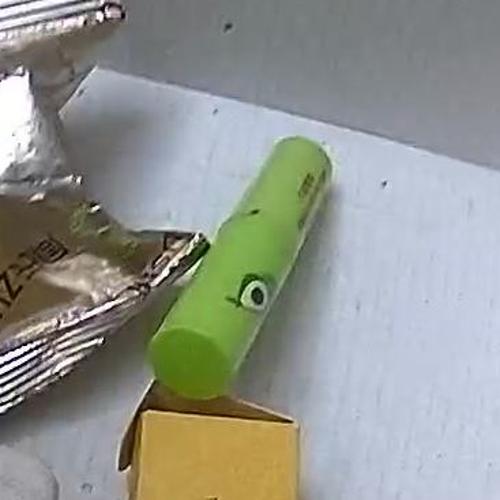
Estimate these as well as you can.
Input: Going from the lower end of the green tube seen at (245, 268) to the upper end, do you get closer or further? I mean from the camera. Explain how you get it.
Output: Ends: upper (315, 143); lower (172, 391)
Axis, lower to upper (right, down, forward): [0.38, -0.64, 0.66]
Result: further
